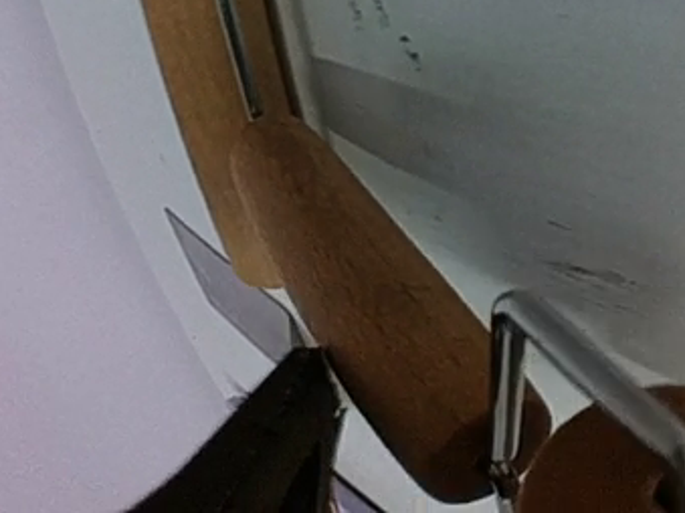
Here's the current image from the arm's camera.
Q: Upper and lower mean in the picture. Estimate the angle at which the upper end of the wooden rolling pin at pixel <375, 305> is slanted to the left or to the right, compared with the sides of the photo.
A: 32° left
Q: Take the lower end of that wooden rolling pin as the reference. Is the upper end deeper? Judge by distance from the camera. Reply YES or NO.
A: YES
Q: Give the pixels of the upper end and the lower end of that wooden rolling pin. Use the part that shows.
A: <265, 116> and <500, 485>
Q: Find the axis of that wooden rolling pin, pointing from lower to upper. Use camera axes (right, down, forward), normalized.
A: [-0.35, -0.60, 0.72]
